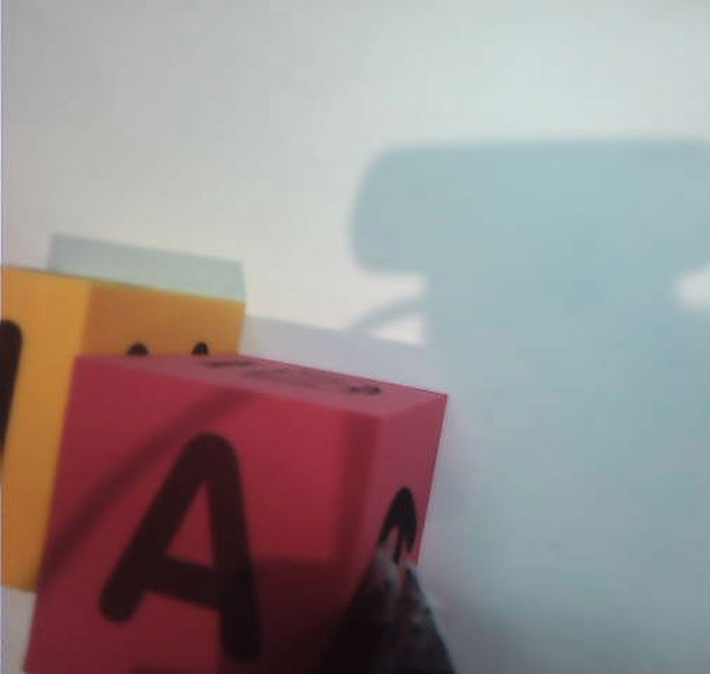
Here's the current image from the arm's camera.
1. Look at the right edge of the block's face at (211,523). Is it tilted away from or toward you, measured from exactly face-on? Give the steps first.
Normal (right, down, forward): (-0.30, -0.06, -0.95)
Result: Toward me
